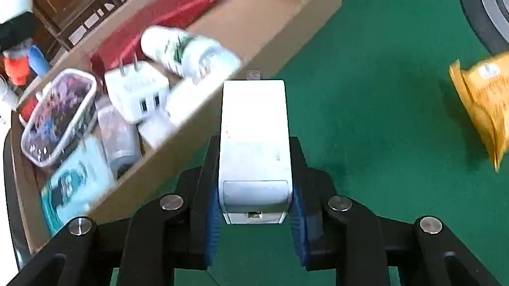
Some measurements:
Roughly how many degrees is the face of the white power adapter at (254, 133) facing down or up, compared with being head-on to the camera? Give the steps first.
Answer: Normal (right, down, forward): x=-0.03, y=-0.48, z=-0.88
Result: 30 deg up
